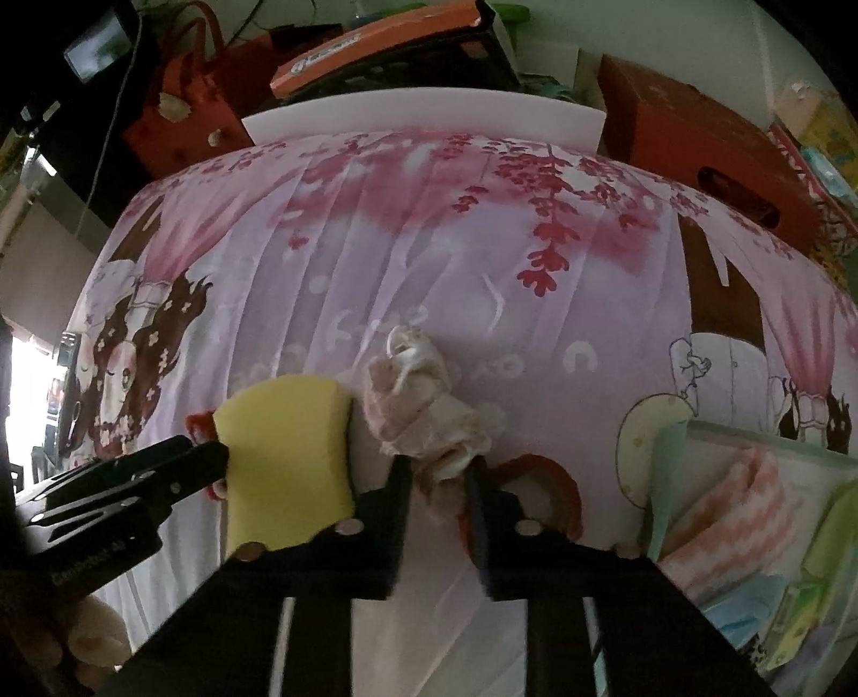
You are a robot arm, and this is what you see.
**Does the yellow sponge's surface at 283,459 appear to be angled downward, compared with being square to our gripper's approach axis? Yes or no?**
No.

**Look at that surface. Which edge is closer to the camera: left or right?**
Right.

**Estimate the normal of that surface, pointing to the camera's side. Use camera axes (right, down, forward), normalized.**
(-0.09, -0.41, -0.91)

